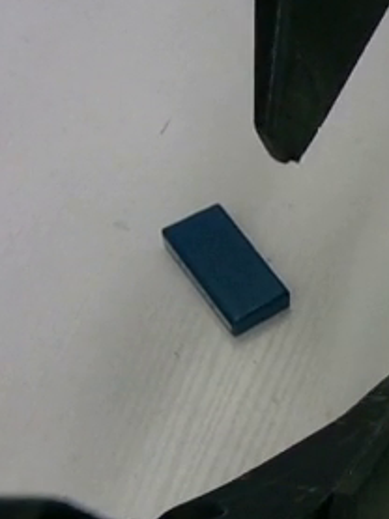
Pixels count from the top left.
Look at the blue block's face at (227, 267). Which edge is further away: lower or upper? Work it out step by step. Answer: Normal (right, down, forward): (-0.11, -0.51, -0.86)
Result: Upper
